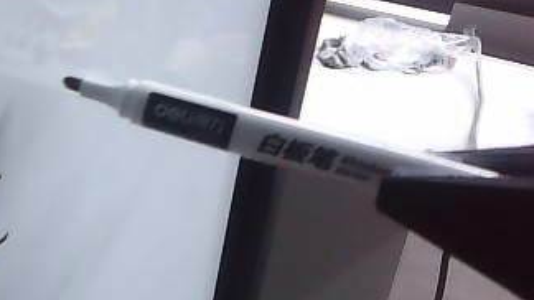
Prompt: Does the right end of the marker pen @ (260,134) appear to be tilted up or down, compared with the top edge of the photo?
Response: down

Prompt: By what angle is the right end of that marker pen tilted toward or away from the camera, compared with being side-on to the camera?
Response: 2° toward the camera

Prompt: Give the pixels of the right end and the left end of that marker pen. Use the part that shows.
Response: (491,191) and (63,85)

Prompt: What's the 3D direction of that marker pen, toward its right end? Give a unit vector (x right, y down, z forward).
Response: [0.96, 0.27, -0.03]

